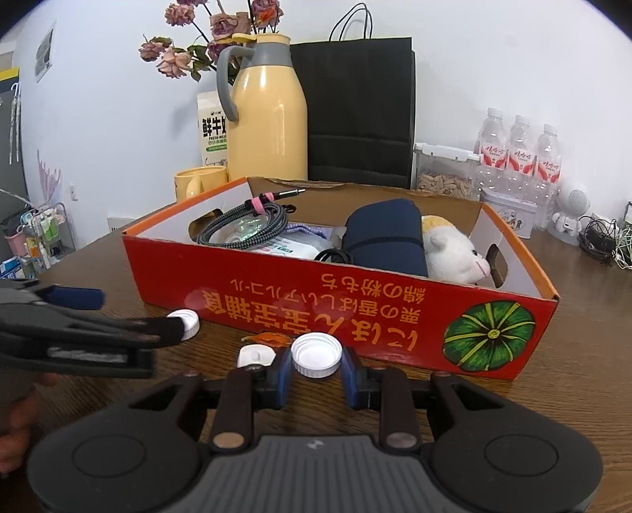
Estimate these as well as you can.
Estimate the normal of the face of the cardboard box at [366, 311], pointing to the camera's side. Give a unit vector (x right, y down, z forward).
[-0.30, 0.46, -0.84]
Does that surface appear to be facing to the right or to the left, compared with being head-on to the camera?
to the left
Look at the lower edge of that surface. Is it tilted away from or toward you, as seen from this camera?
away from me
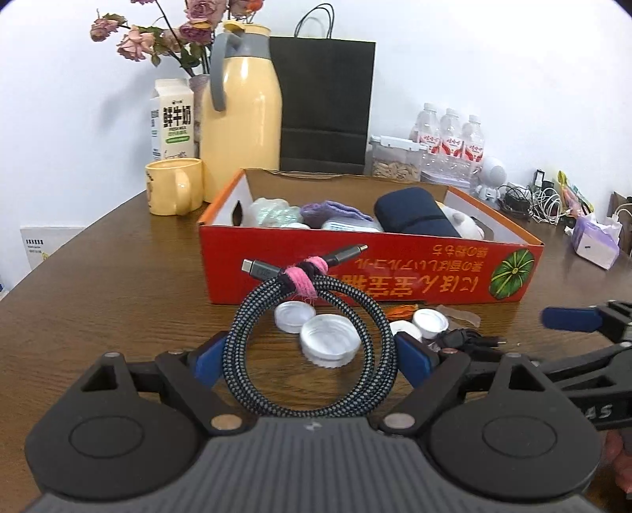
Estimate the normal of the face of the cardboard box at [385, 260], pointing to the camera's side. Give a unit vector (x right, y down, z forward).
[0.09, 0.51, -0.86]
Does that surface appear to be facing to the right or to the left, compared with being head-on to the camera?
to the right
